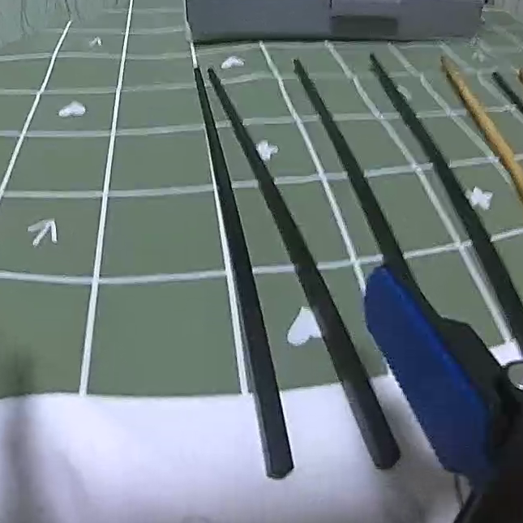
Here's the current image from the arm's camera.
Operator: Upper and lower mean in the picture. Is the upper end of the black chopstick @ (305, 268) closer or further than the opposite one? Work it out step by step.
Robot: Ends: upper (209, 70); lower (390, 466)
Axis, lower to upper (right, down, forward): (-0.29, -0.73, 0.62)
Result: Further.
